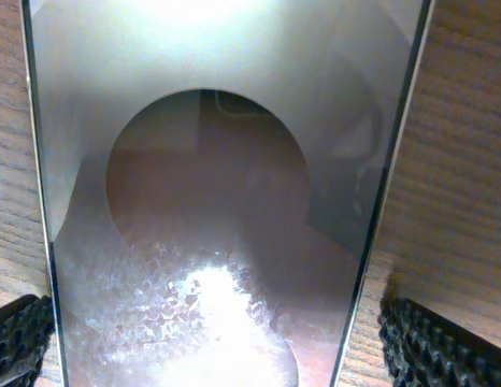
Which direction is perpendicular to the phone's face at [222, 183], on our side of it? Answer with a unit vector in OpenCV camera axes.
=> x=0.04, y=0.32, z=-0.95
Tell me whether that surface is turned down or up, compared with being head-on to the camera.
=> Down
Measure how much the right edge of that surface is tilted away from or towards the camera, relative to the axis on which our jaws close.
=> 3 deg towards
